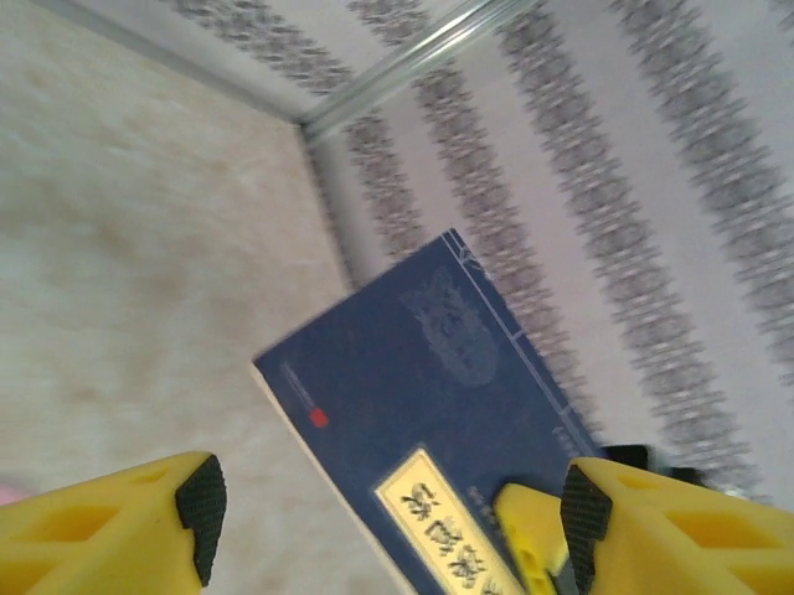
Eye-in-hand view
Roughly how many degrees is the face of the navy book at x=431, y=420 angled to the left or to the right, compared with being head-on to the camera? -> 29° to the right
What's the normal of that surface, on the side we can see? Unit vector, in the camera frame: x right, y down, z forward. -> [0.42, -0.25, -0.87]
